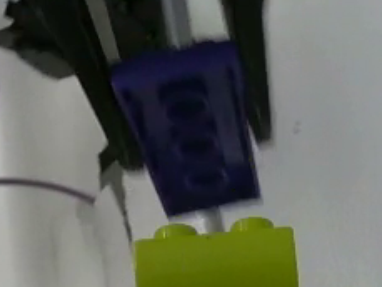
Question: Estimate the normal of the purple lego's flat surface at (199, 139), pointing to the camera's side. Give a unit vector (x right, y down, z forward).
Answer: (0.11, 0.71, -0.69)

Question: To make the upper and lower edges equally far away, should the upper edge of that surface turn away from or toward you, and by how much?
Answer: turn it away from me by 45°

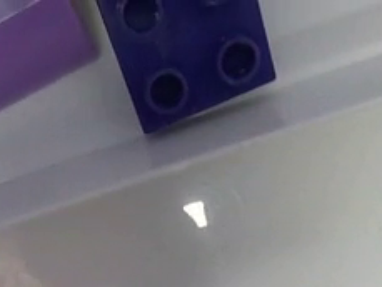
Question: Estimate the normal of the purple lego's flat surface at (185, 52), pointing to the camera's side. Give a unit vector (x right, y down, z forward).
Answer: (0.21, 0.28, -0.94)

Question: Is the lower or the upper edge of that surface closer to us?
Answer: upper

